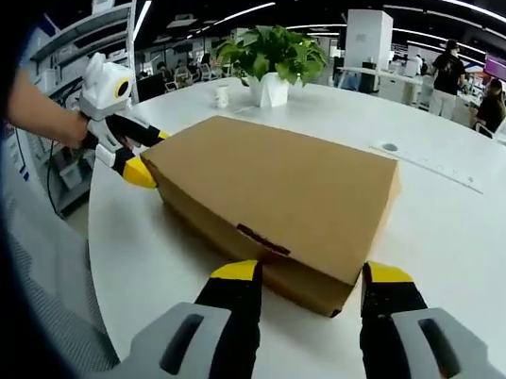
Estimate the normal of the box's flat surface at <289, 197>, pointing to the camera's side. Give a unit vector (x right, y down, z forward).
(-0.14, -0.75, -0.64)

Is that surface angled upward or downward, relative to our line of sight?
up

